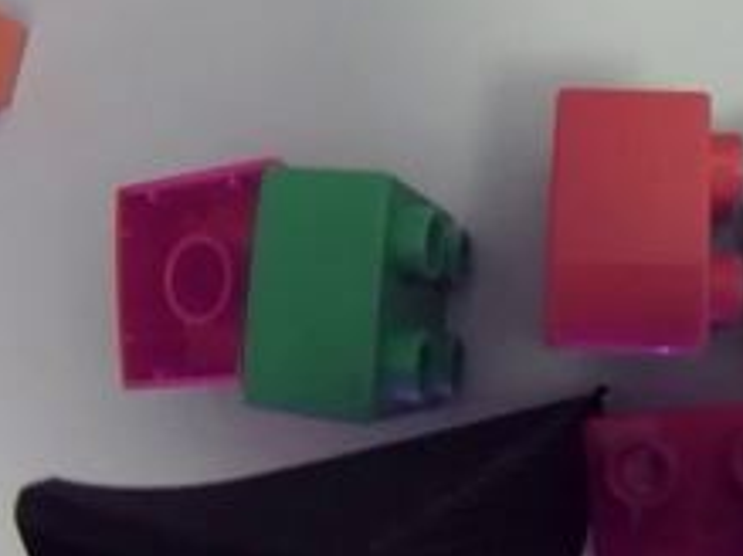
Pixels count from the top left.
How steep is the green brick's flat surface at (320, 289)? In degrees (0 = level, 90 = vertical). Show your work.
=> Normal (right, down, forward): [-0.36, -0.10, -0.93]
Up: [-0.37, -0.10, -0.93]
Result: 0 degrees
